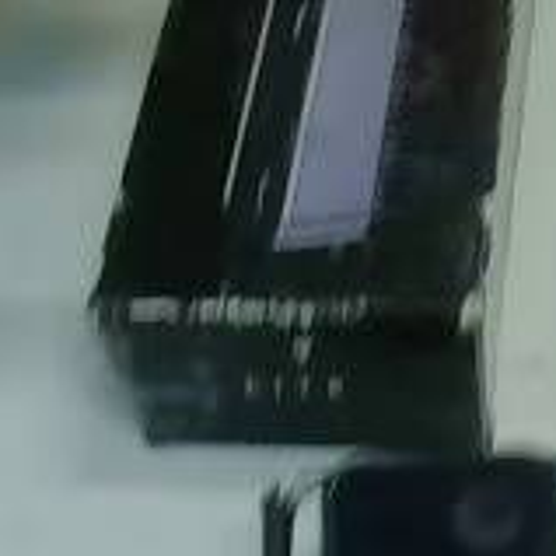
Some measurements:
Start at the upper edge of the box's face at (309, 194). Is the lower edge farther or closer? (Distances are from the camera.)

closer

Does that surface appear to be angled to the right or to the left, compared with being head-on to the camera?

to the left

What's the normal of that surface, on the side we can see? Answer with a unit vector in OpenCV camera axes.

(-0.19, -0.73, -0.66)

